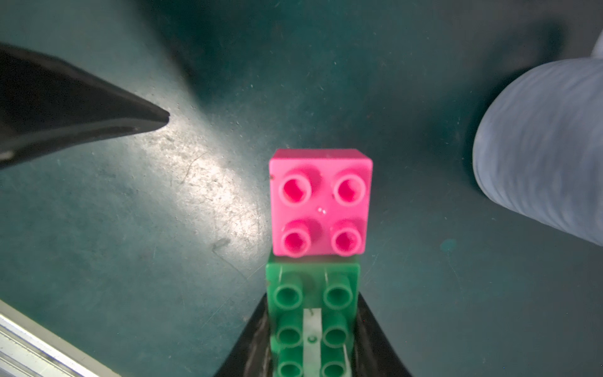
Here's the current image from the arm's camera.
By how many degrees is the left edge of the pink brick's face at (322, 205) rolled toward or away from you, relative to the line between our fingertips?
2 degrees toward me.
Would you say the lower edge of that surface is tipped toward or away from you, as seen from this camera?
Away from me.
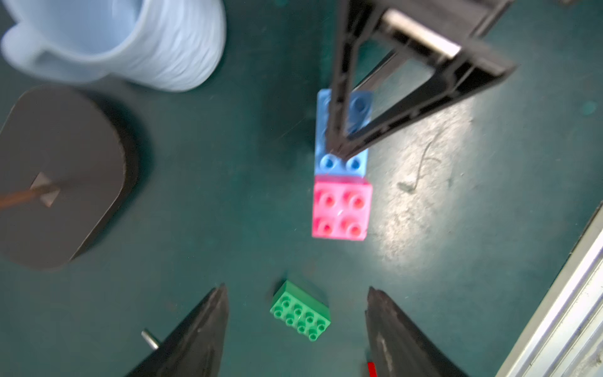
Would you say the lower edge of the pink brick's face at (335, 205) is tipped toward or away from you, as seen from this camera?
Away from me.
